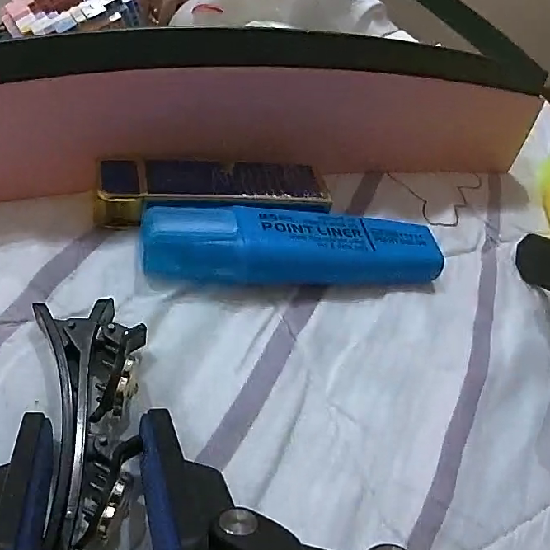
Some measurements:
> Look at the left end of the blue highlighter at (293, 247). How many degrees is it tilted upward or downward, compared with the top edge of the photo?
3° up.
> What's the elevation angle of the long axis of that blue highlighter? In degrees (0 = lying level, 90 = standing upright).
1°.
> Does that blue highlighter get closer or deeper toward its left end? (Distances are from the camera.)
Closer.
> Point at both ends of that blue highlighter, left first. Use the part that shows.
(140, 242) and (444, 257)
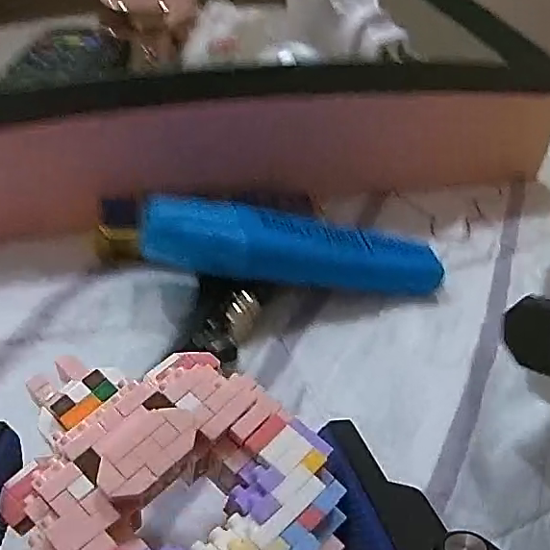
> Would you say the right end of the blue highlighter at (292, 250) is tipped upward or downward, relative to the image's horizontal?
Down.
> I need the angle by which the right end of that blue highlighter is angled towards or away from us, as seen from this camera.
22° away.
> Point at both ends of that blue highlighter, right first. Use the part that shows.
(443, 277) and (140, 226)
